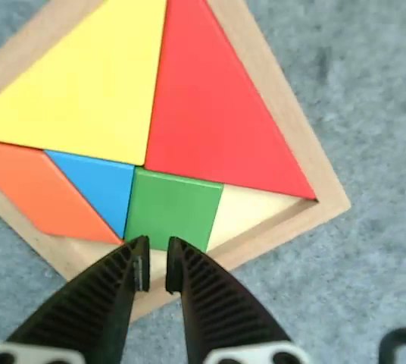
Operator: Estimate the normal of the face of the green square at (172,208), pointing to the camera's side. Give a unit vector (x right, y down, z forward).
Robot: [0.07, 0.46, -0.88]
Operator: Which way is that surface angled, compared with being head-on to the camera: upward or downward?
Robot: Down.
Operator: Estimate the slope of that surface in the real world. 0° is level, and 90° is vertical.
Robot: 1°.
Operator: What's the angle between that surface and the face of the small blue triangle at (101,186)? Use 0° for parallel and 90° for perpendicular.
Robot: 1°.
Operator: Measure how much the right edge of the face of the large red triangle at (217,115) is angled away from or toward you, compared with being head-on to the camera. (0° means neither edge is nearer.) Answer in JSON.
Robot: {"direction": "away", "degrees": 7}
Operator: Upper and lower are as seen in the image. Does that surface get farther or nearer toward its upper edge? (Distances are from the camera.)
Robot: Nearer.
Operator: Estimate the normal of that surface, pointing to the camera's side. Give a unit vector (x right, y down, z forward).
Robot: [0.08, 0.45, -0.89]
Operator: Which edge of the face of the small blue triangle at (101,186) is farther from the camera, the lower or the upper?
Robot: Lower.
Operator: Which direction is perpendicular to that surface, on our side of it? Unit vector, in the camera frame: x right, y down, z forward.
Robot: [0.08, 0.44, -0.89]
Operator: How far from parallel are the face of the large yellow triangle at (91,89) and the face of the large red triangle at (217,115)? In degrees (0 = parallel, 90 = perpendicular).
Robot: 1°.
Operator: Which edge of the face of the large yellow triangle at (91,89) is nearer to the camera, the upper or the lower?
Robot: Upper.
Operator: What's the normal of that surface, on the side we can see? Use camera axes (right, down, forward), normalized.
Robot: [0.06, 0.44, -0.89]
